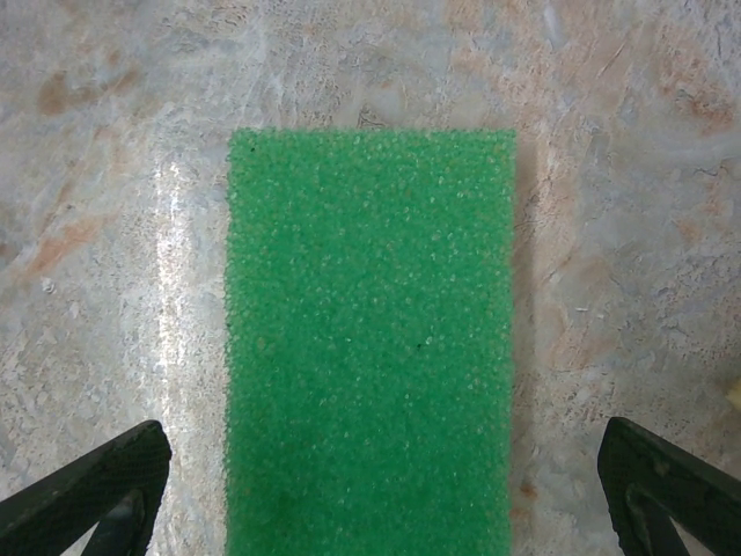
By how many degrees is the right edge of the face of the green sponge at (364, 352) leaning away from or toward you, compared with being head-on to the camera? toward by 2 degrees
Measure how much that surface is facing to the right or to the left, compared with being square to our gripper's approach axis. right by 1 degree
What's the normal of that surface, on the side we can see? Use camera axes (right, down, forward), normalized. x=-0.02, y=-0.03, z=-1.00
